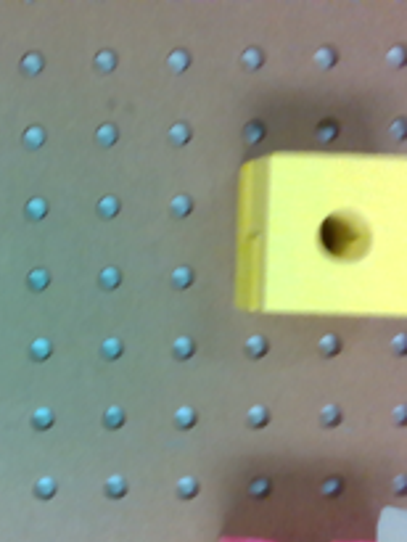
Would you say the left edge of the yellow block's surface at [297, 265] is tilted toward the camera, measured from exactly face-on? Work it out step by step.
Normal (right, down, forward): (0.24, -0.01, -0.97)
Result: Yes.
